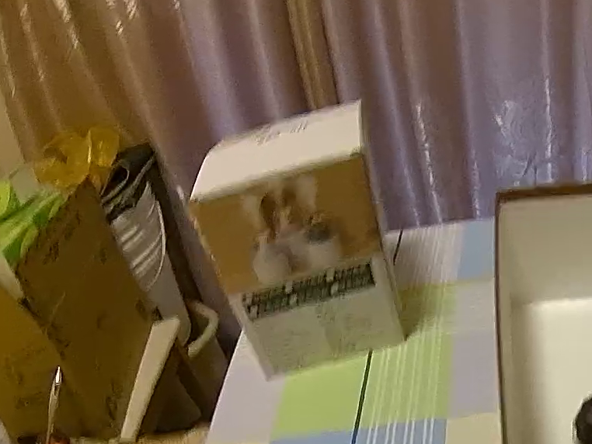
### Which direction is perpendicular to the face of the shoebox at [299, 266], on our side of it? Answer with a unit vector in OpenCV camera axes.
x=-0.05, y=0.45, z=-0.89

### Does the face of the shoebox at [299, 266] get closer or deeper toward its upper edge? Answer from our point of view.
closer

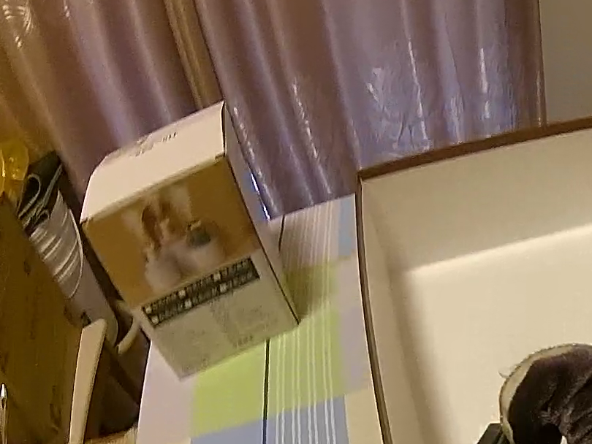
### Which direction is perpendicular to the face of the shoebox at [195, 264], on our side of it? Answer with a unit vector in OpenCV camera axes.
x=0.16, y=0.48, z=-0.86

